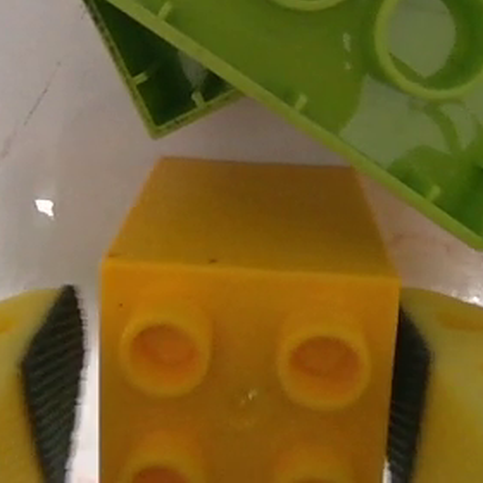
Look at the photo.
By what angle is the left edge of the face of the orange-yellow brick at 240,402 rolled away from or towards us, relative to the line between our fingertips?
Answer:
Away from us by 2 degrees.
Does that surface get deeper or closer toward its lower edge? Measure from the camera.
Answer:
Deeper.
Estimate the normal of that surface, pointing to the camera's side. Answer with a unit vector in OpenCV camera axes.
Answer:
x=-0.01, y=0.36, z=-0.93
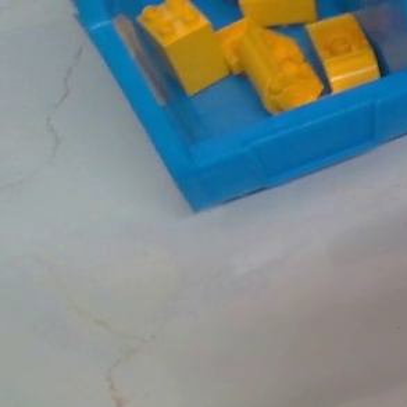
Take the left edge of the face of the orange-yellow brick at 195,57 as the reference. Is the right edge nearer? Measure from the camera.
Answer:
No.
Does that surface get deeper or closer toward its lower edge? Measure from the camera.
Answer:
Deeper.
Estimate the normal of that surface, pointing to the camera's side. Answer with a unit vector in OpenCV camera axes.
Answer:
x=0.41, y=0.60, z=-0.69
